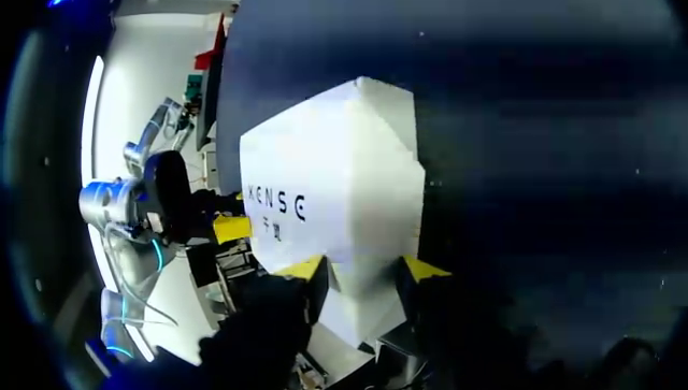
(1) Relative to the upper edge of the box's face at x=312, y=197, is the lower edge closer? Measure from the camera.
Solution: No.
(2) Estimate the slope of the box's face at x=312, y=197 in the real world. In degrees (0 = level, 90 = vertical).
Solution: 2°.
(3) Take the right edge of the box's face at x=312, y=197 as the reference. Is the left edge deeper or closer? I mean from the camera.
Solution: Deeper.
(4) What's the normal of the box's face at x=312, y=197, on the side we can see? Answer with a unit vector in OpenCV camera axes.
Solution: [-0.78, 0.12, -0.62]
